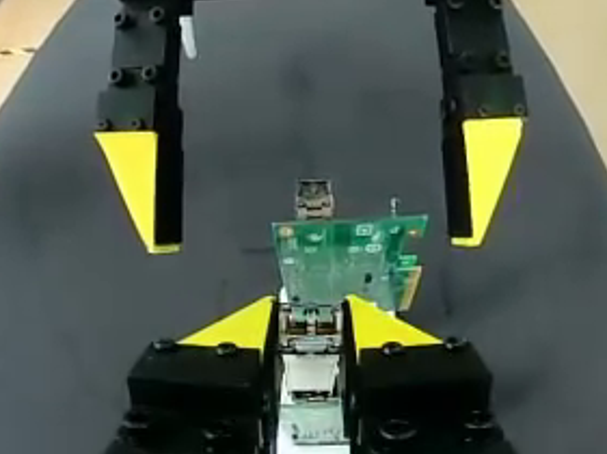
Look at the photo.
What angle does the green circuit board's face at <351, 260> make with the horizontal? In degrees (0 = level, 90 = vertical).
84 degrees
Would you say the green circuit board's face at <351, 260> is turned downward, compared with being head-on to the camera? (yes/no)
yes
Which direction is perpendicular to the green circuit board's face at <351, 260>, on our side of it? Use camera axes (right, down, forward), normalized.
x=0.01, y=0.78, z=-0.62
